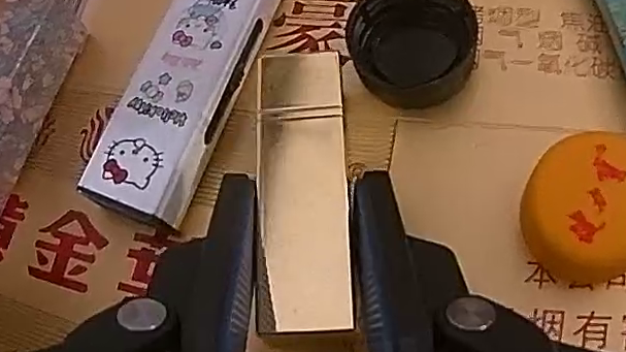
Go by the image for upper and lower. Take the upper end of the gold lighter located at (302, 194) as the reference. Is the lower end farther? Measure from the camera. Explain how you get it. Ends: lower (305, 336); upper (299, 52)
Axis, upper to lower (right, down, forward): [0.03, 0.94, -0.35]
Result: no
